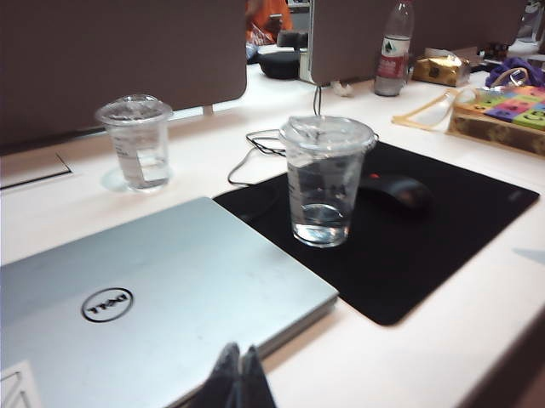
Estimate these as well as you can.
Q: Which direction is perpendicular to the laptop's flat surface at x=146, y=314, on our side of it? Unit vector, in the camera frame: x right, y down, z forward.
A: [0.01, -0.86, -0.50]
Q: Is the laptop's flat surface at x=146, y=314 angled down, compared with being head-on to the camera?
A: no
